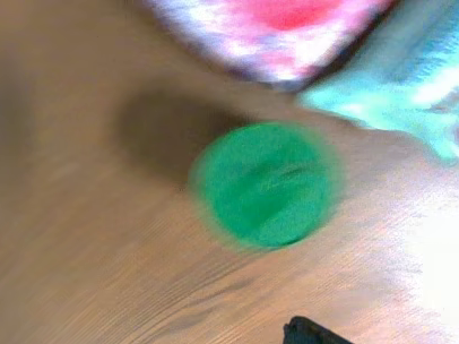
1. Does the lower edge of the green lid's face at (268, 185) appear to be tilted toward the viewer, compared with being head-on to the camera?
No.
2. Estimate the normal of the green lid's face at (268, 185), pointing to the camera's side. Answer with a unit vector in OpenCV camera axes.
x=-0.01, y=0.15, z=-0.99
